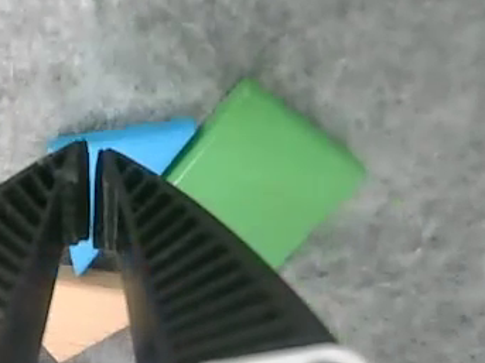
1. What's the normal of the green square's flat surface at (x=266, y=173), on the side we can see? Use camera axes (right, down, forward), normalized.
[0.11, 0.47, -0.88]
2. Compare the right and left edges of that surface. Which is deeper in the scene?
the right edge
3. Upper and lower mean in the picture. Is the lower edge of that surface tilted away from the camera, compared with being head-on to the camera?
yep
